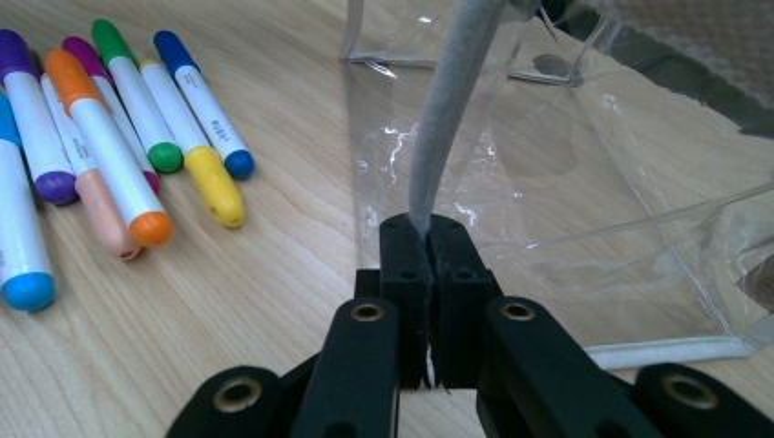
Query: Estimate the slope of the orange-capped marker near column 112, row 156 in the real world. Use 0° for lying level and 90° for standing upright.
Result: 2 degrees
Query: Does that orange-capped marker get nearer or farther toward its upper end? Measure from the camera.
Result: farther
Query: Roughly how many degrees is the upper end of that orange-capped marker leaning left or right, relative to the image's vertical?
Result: 28 degrees left
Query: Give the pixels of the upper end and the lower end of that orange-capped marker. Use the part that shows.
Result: column 55, row 51 and column 159, row 245
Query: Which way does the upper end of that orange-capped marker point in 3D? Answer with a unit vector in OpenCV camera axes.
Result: (-0.62, -0.67, 0.41)
